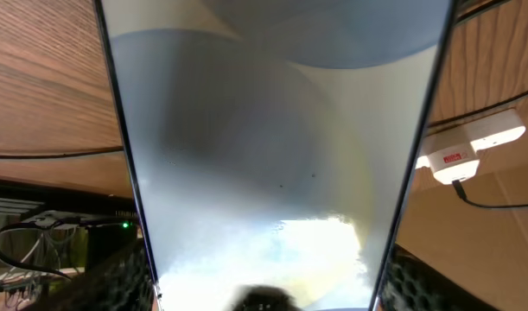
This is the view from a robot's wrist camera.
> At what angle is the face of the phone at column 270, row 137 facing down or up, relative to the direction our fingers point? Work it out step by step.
Normal (right, down, forward): [-0.05, 0.44, -0.90]
Fingers: [0.03, -0.44, 0.90]
Result: 0°
